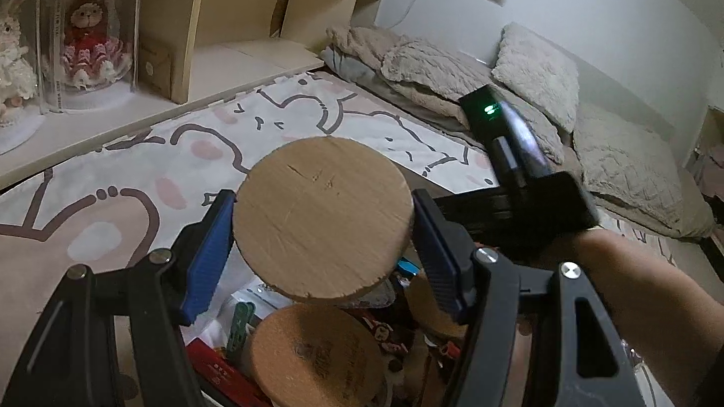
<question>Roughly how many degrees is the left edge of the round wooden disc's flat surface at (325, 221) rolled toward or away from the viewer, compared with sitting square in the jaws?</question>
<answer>4° away</answer>
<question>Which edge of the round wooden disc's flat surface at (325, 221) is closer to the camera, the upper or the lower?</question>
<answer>Lower</answer>
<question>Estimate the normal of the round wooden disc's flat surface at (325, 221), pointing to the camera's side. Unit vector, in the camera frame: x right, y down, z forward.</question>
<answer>[0.05, -0.44, -0.90]</answer>
